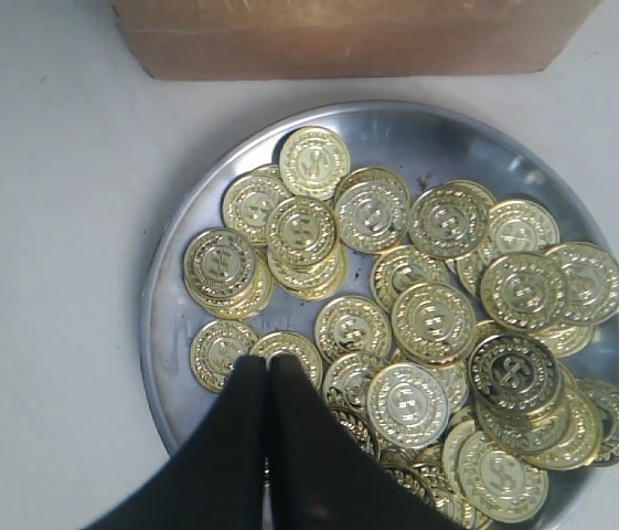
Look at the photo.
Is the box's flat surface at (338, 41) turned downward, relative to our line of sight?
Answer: Yep
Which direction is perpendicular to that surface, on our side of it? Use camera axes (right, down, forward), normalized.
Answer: [-0.03, 0.99, -0.12]
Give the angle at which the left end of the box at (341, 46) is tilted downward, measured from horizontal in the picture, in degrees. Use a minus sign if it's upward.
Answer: 1
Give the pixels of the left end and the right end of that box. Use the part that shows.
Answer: (115, 49) and (594, 42)
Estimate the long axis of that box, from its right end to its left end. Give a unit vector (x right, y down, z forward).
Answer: [-1.00, -0.03, 0.02]
